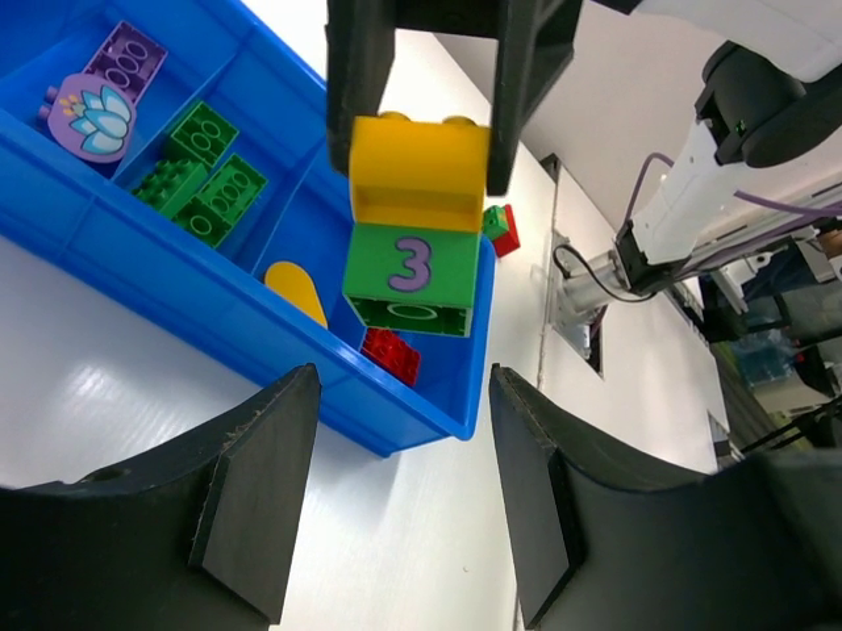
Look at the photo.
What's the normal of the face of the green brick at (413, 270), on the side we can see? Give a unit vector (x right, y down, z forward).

(-0.07, -0.23, -0.97)

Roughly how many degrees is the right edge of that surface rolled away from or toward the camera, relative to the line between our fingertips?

Toward by 4°.

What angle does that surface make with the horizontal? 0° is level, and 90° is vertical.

50°.

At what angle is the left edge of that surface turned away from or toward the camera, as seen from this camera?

Away by 5°.

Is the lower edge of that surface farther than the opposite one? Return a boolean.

False

